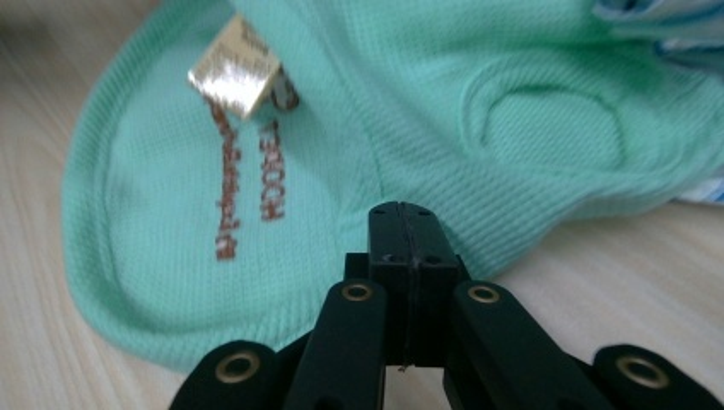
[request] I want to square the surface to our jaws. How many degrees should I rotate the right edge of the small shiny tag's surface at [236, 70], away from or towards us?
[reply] turn it away from us by 12°
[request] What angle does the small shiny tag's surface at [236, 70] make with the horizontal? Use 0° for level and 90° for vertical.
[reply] 22°
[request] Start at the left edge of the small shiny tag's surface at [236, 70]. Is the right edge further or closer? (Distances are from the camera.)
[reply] closer
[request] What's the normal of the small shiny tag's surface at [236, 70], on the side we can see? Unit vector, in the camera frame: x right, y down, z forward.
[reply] (-0.21, -0.06, -0.98)
